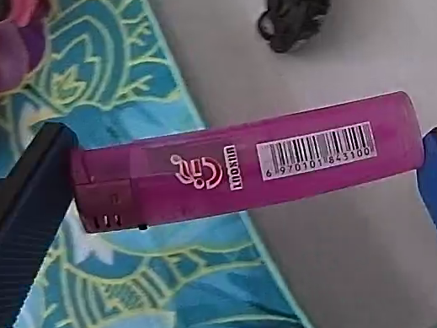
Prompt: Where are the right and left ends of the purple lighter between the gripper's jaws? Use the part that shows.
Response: <421, 125> and <73, 196>

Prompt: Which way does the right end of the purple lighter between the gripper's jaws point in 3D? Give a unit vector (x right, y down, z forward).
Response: (0.98, -0.19, 0.07)

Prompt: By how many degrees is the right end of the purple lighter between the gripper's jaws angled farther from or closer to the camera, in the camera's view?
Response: 8° farther from the camera

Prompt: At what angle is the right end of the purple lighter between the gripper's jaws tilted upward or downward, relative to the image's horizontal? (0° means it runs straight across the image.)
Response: 11° upward

